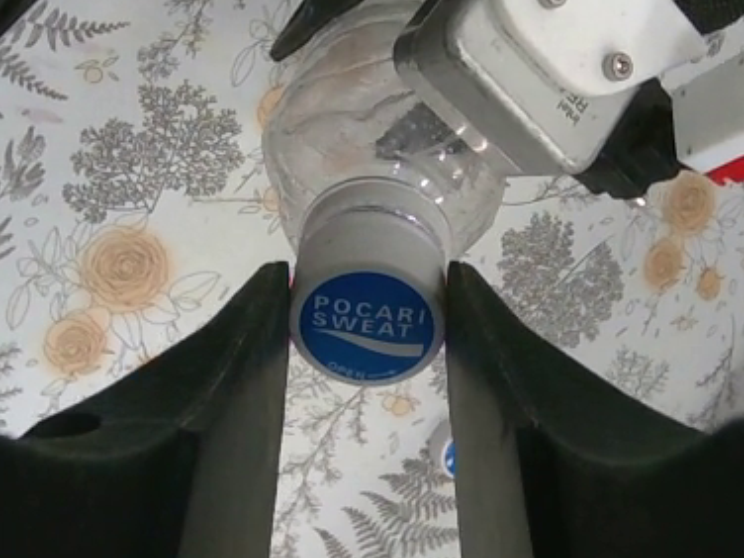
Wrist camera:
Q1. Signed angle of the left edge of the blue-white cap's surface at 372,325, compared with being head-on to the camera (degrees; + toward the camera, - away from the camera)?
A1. -3

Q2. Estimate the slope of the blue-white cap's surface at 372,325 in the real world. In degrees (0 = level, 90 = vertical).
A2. 25°

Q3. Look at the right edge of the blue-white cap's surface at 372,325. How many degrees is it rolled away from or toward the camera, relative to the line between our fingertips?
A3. toward by 2°

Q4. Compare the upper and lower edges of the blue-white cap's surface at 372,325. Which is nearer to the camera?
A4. upper

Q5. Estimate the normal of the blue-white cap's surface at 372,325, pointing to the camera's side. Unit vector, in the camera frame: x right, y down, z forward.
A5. (-0.05, 0.44, -0.90)

